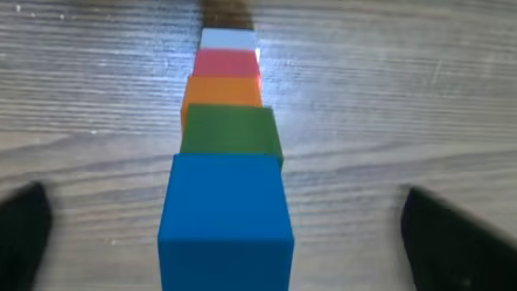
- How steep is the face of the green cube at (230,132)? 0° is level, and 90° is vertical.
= 86 deg.
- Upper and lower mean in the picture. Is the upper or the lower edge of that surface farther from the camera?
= Upper.
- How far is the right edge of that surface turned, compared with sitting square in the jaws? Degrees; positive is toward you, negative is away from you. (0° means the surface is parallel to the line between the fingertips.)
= -2
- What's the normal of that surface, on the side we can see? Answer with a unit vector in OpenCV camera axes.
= x=0.09, y=-0.79, z=-0.60
